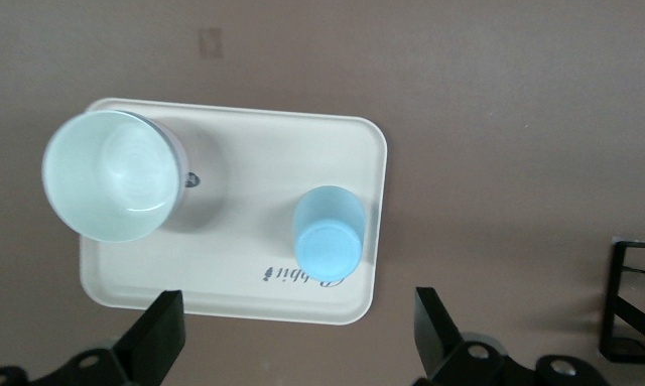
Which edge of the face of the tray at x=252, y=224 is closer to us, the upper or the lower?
The upper edge.

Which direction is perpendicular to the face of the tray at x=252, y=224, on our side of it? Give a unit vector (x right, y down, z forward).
x=-0.01, y=0.24, z=-0.97

